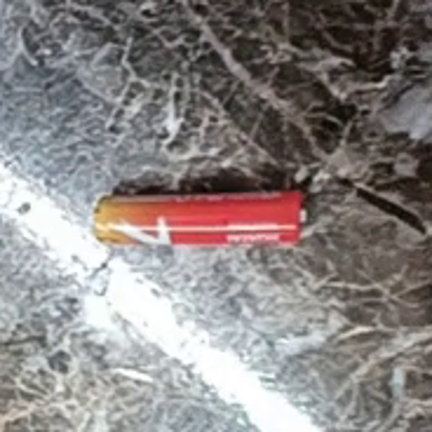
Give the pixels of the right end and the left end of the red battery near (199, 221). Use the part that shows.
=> (304, 219) and (94, 220)
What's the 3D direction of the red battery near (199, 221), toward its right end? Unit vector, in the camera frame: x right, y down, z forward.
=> [0.99, 0.02, -0.14]
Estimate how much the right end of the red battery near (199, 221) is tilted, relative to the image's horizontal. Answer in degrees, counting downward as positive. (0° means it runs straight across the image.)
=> 0
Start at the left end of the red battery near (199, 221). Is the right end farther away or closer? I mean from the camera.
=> closer
